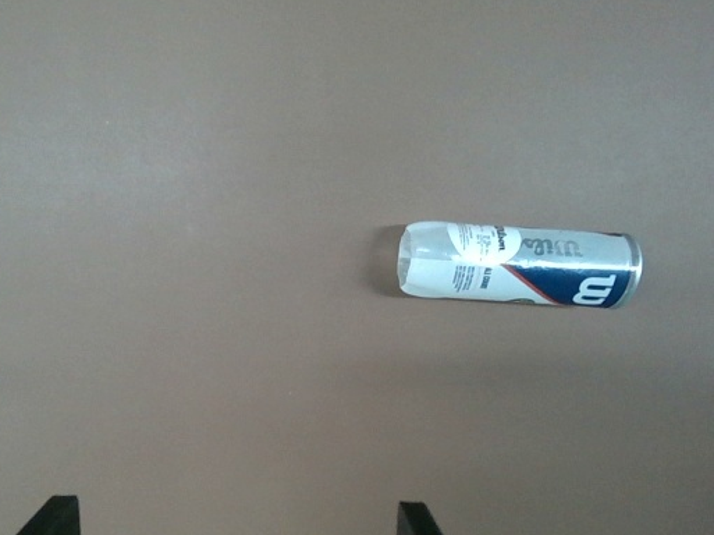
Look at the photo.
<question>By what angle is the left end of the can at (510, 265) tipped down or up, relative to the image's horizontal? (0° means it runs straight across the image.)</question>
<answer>4 deg up.</answer>
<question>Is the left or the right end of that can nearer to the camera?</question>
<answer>Left.</answer>
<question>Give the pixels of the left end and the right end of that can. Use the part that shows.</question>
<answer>(398, 257) and (641, 274)</answer>
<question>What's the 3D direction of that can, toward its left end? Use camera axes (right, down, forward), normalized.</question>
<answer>x=-0.99, y=-0.07, z=-0.12</answer>
